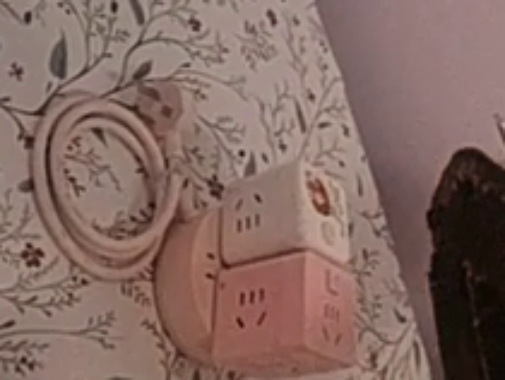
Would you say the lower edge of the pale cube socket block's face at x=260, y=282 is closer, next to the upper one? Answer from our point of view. yes
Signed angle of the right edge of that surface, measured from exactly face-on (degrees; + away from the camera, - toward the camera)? -34
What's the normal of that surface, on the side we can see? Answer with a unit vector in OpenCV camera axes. x=-0.54, y=-0.37, z=-0.75
